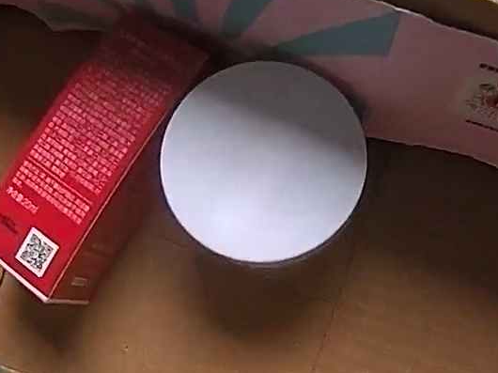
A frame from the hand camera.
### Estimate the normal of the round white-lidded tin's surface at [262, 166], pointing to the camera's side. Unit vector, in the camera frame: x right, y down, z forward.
[-0.12, -0.19, -0.97]

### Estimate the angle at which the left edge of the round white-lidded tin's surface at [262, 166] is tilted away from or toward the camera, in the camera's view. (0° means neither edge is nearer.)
6° away

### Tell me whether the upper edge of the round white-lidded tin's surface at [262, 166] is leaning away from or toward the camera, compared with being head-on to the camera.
away

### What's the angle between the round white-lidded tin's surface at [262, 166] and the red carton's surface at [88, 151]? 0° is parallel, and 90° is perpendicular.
1°

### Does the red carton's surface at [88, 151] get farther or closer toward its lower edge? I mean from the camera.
closer

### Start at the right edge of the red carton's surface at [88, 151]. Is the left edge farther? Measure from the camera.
yes

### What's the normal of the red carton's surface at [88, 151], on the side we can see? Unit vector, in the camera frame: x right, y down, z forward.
[-0.10, -0.21, -0.97]

